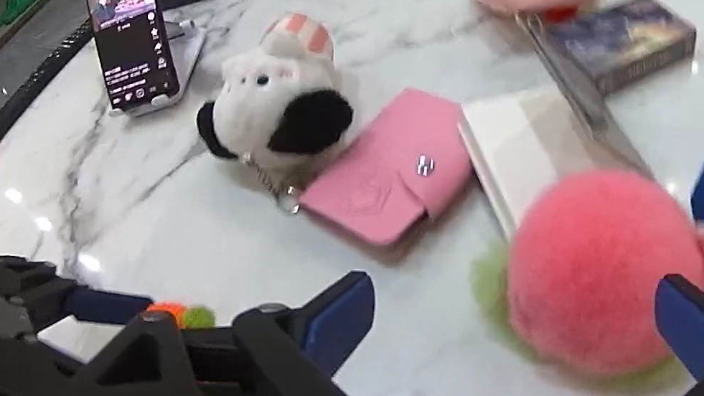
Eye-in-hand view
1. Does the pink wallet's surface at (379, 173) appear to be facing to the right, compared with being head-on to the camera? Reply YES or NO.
NO
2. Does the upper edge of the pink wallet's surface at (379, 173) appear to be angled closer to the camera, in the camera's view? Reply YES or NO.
NO
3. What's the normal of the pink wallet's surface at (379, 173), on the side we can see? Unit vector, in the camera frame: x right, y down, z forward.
(-0.34, -0.61, -0.72)
